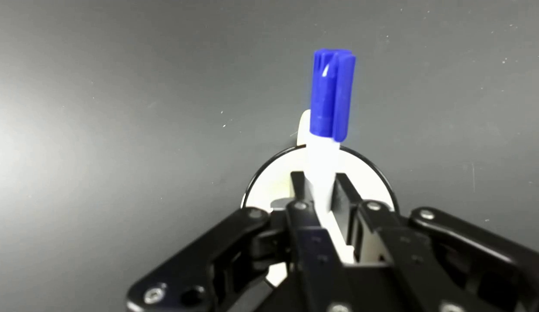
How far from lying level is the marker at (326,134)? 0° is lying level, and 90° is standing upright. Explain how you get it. Ends: upper (337,49); lower (316,214)
Axis, lower to upper (right, down, forward): x=0.04, y=-0.91, z=-0.42
Up: x=0.01, y=-0.16, z=-0.99
Result: 34 degrees
